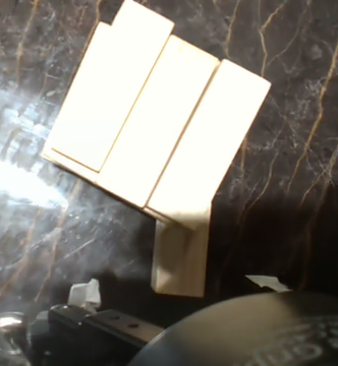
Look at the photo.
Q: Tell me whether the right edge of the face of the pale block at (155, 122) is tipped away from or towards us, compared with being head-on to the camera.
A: away
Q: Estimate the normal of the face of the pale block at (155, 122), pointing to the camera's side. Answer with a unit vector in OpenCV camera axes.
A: x=0.20, y=-0.03, z=-0.98
